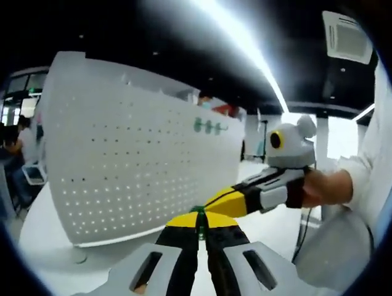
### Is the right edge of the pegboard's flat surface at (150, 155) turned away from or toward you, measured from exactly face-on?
away

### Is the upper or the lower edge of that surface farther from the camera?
lower

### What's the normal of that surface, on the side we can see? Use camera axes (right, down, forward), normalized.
x=0.71, y=0.11, z=-0.70

